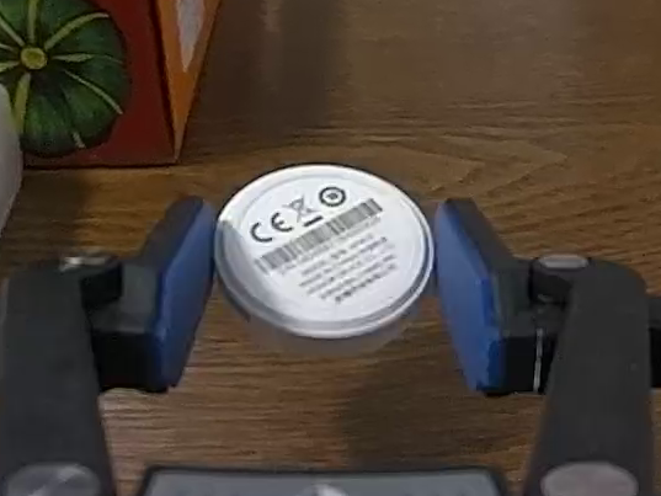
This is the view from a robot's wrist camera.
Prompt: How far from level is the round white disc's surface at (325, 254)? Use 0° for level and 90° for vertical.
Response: 9°

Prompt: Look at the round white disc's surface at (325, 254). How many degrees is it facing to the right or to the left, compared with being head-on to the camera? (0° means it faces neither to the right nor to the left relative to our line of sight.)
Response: 4° right

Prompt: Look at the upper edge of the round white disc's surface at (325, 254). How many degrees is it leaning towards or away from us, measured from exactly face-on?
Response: 44° away

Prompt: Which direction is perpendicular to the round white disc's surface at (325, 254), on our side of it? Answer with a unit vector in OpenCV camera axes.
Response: (0.05, -0.69, -0.72)

